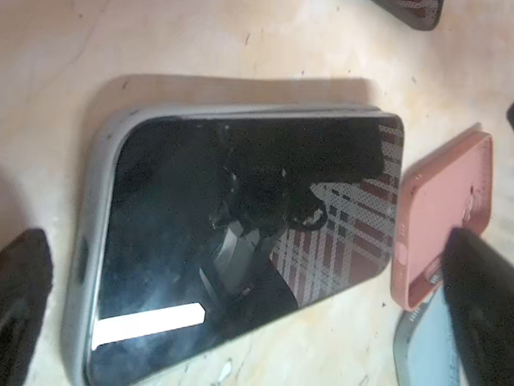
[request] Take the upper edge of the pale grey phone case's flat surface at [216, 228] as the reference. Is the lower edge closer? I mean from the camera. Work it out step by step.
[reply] Normal (right, down, forward): [0.63, 0.33, -0.70]
Result: no
